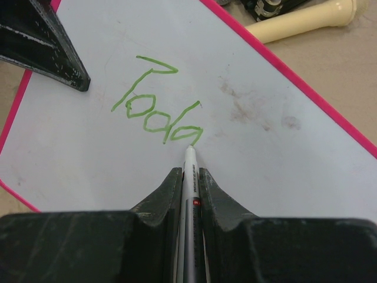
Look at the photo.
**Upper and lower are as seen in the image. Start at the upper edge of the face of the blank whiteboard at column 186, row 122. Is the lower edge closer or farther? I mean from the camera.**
farther

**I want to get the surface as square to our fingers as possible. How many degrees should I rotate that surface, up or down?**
turn it down by 29°

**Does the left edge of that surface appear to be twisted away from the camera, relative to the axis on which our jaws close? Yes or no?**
yes

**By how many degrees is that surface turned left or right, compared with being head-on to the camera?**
left by 13°

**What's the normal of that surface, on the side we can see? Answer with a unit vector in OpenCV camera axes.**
(-0.21, 0.34, -0.92)

